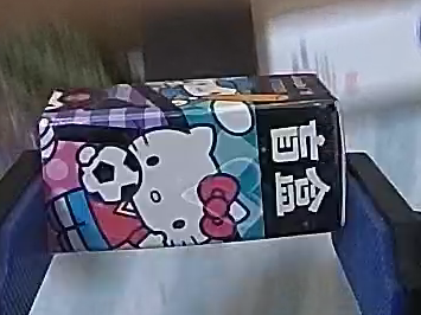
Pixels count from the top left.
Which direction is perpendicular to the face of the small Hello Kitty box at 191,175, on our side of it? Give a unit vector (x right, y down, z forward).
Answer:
(0.12, 0.14, -0.98)
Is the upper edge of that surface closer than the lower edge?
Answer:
yes
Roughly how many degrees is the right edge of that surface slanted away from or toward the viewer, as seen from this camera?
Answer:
6 degrees away
